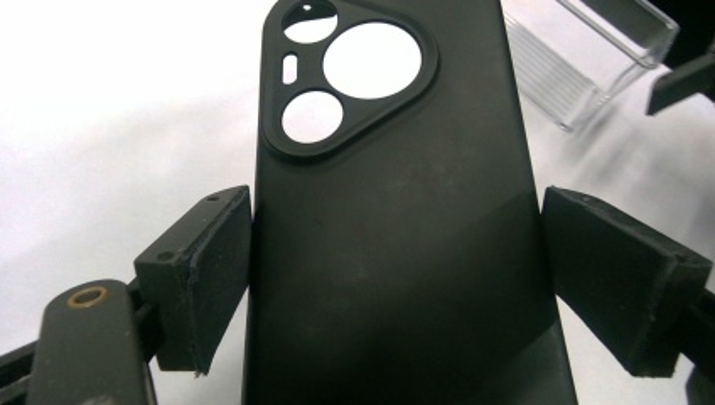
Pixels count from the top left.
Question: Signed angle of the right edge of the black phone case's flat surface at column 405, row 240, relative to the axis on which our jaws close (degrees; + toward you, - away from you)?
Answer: 3

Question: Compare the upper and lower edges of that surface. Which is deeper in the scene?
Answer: The upper edge

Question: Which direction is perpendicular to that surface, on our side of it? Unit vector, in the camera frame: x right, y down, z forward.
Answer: [-0.05, -0.32, -0.95]

